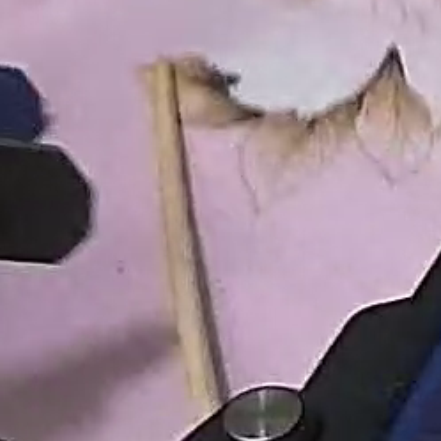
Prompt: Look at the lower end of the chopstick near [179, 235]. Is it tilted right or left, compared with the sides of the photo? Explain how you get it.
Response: Ends: lower [211, 409]; upper [159, 59]
Result: Right

